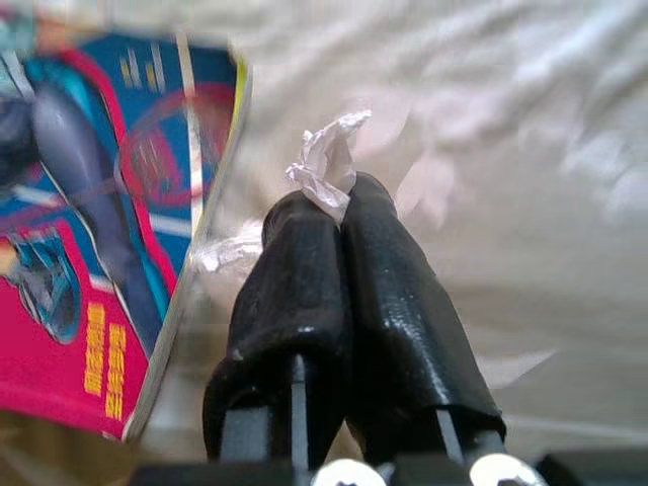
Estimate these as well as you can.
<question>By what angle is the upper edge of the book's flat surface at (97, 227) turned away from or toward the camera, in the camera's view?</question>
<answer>17 deg away from the camera</answer>
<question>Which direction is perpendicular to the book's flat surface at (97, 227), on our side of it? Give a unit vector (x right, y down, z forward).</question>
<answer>x=0.08, y=-0.23, z=-0.97</answer>
